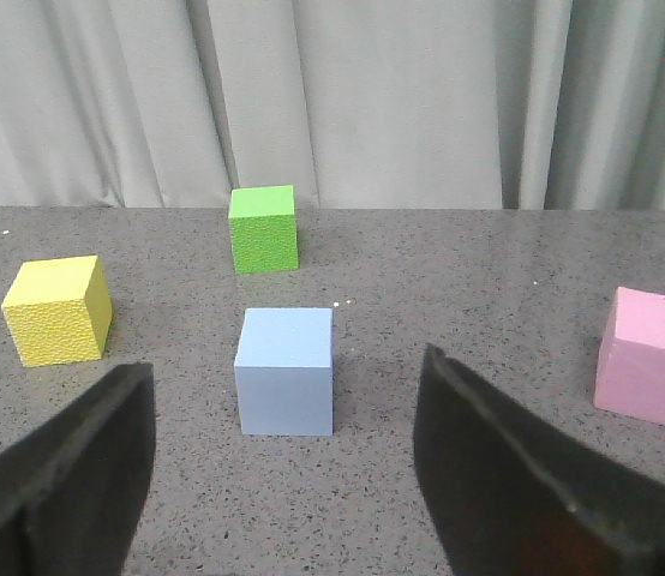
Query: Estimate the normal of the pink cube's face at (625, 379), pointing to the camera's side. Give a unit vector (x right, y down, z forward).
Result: (-0.42, 0.53, -0.74)
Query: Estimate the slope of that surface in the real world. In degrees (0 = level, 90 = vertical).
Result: 90 deg
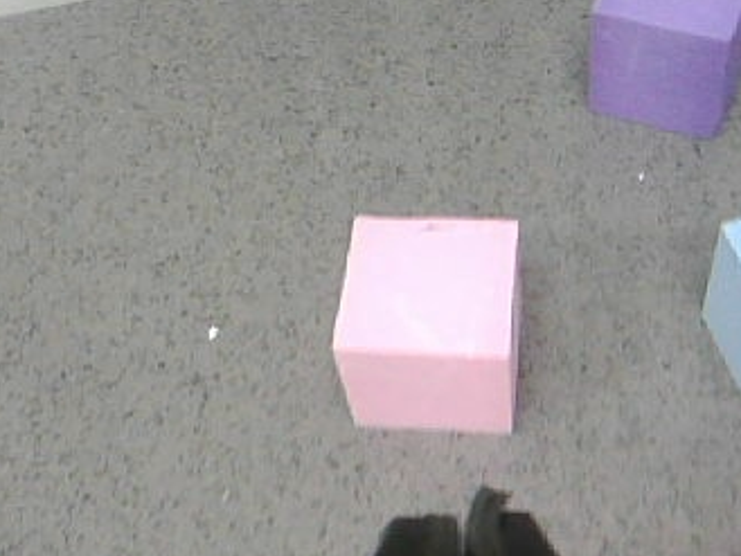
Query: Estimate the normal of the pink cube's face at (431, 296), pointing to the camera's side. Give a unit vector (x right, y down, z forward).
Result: (-0.14, -0.58, -0.80)
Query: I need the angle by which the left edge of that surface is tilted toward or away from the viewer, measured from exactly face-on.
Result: Away by 7 deg
